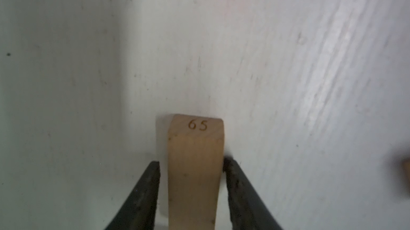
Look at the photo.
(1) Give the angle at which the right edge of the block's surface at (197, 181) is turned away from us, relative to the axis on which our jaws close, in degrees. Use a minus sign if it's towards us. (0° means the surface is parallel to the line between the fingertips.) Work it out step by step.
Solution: Normal (right, down, forward): x=-0.02, y=0.52, z=-0.85
Line between the fingertips: x=1.00, y=-0.01, z=0.05
Result: -4
